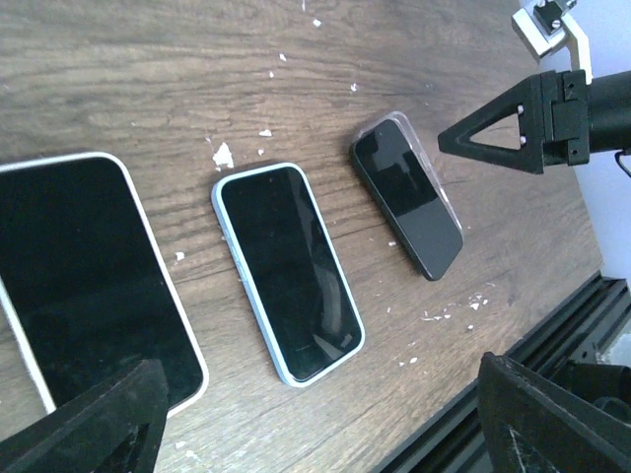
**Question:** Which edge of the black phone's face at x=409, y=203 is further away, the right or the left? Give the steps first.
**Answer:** Normal (right, down, forward): [0.57, -0.21, -0.79]
Result: Right

